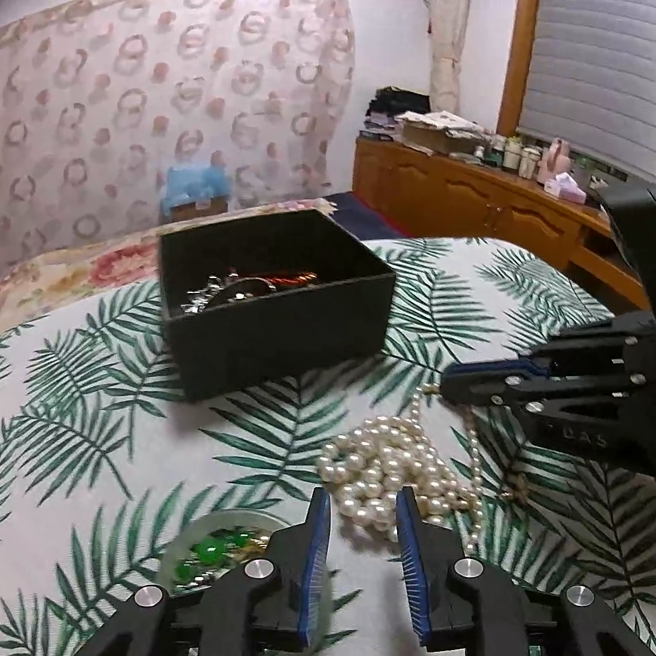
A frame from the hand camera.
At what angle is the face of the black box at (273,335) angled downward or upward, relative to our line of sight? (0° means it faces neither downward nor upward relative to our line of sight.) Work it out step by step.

Normal (right, down, forward): [0.40, 0.56, -0.73]
Result: 36° down

